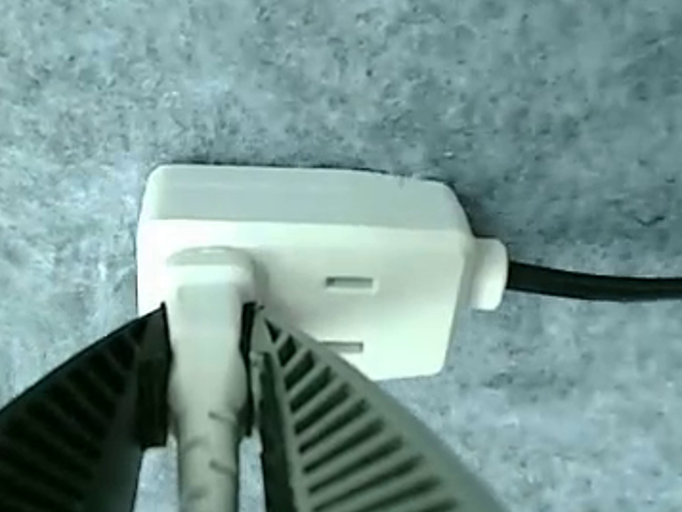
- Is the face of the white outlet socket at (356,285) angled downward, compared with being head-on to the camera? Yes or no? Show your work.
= Normal (right, down, forward): (0.12, 0.53, -0.84)
Result: yes
